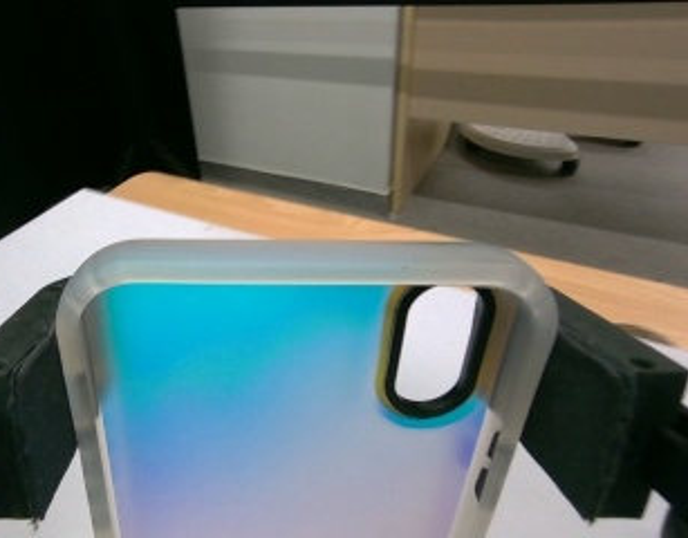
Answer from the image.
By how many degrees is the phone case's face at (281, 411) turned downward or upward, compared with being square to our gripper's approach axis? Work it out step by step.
Normal (right, down, forward): x=0.23, y=0.40, z=-0.89
Fingers: x=-0.19, y=-0.31, z=0.93
Result: 6 degrees downward
